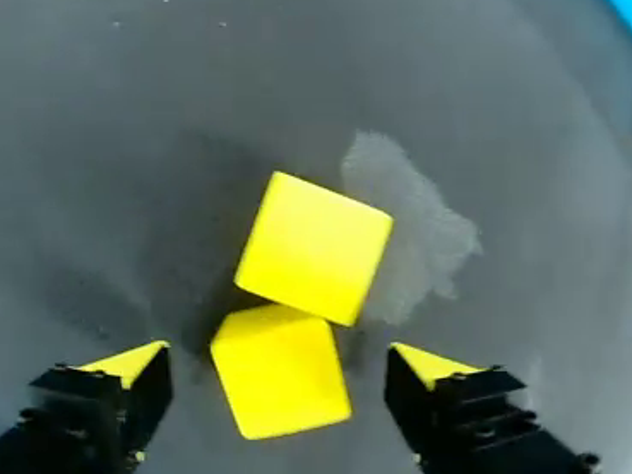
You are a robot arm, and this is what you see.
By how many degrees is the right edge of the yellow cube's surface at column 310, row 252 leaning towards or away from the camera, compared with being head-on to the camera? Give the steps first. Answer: Normal (right, down, forward): x=0.12, y=0.05, z=-0.99
Result: away by 6 deg
